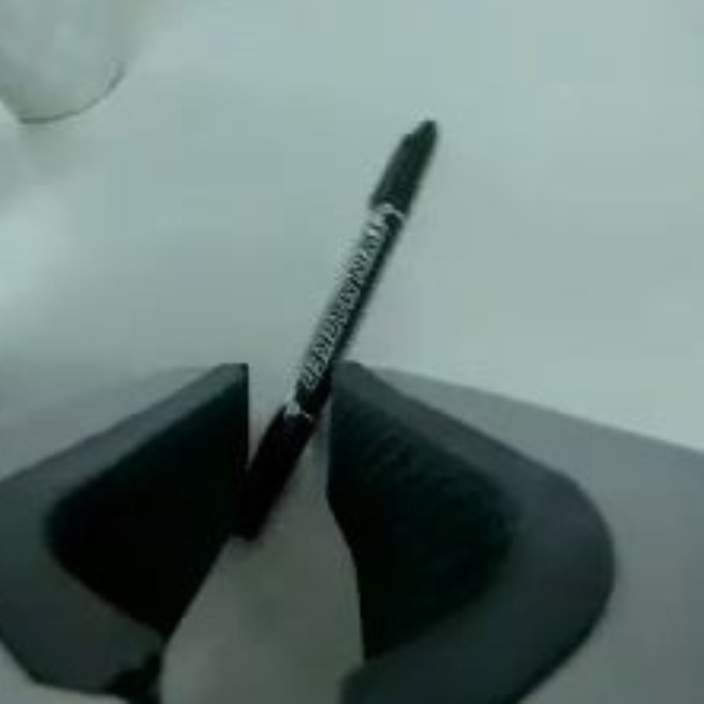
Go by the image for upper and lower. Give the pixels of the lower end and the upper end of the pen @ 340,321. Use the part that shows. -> 235,532 and 425,120
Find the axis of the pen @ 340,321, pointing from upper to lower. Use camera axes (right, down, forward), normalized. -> [-0.36, 0.83, -0.43]
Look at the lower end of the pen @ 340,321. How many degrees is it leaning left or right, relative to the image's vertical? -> 25 deg left
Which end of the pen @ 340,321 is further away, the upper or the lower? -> the upper end
